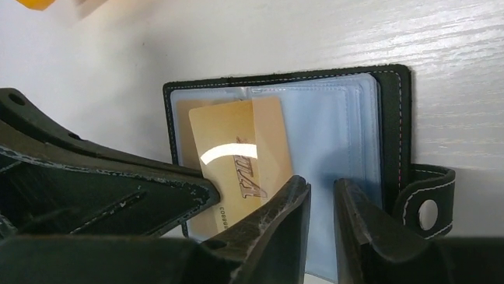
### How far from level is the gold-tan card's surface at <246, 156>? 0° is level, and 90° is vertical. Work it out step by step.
Normal (right, down, forward): x=-0.64, y=0.14, z=-0.75
Up: x=-0.69, y=0.15, z=-0.71
Result: 3°.

